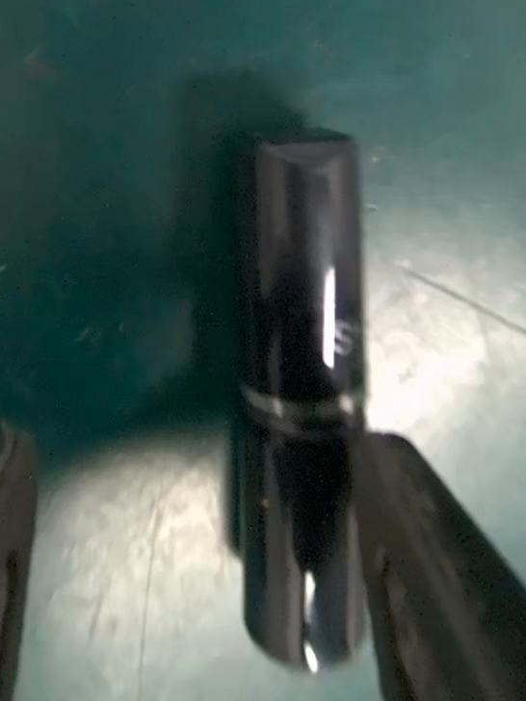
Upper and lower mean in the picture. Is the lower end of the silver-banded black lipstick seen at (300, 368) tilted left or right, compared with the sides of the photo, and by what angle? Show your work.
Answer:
Ends: lower (302, 669); upper (299, 132)
Result: 0°
